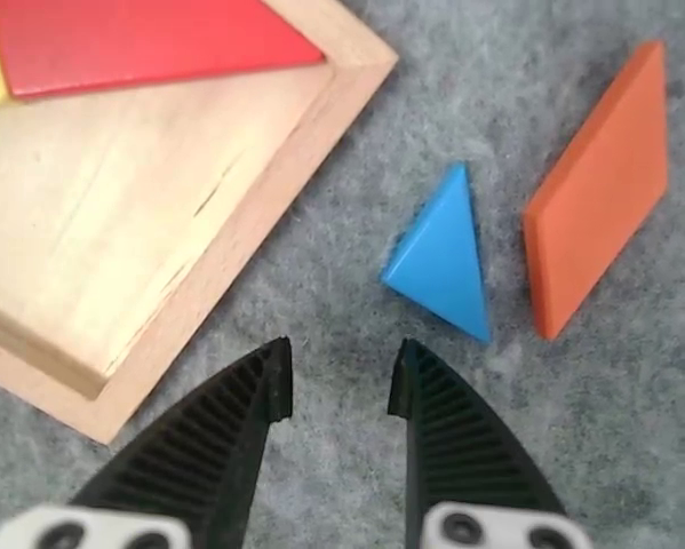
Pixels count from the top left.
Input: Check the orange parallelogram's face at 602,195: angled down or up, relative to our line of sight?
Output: Down.
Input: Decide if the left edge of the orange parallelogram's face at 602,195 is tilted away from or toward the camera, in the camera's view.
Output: Toward the camera.
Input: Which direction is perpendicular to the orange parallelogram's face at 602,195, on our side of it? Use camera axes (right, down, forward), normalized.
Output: [0.15, 0.28, -0.95]
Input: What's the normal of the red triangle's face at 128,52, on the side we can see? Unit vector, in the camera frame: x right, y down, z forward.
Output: [0.10, 0.28, -0.95]
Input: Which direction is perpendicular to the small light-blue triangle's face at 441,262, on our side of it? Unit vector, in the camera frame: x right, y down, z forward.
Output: [0.08, 0.28, -0.96]
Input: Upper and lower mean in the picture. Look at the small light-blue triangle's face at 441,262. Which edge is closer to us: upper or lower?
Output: The upper edge.
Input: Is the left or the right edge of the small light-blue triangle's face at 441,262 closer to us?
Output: The left edge.
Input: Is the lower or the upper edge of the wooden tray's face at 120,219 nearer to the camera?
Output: The upper edge.
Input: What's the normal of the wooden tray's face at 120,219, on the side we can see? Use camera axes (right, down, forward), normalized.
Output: [0.09, 0.27, -0.96]
